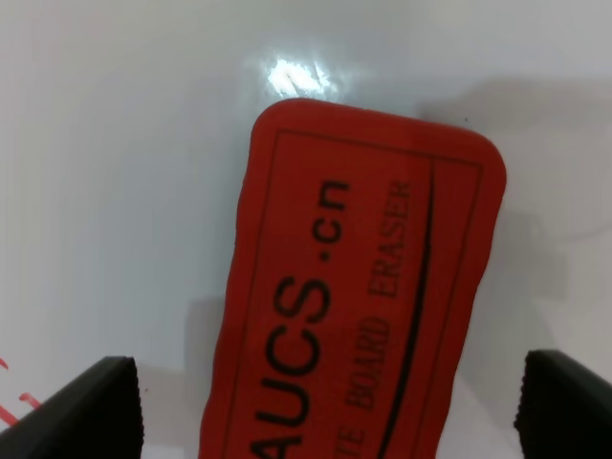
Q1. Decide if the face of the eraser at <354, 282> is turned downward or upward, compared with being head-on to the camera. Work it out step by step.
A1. Normal (right, down, forward): (-0.09, 0.17, -0.98)
Result: Down.

